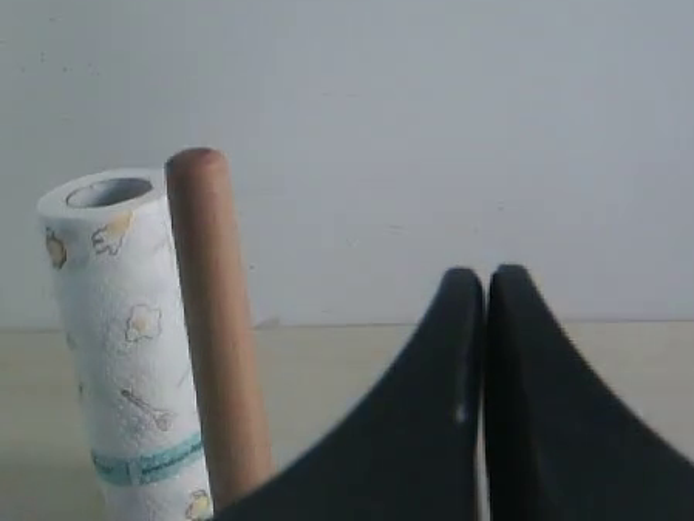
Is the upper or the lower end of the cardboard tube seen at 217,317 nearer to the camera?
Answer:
Upper.
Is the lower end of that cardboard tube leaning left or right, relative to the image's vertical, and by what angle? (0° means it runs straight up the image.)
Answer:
9° right.
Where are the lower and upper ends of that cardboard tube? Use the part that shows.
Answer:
245,501 and 191,148
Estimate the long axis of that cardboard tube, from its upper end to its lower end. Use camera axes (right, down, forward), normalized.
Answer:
[0.10, 0.89, 0.45]
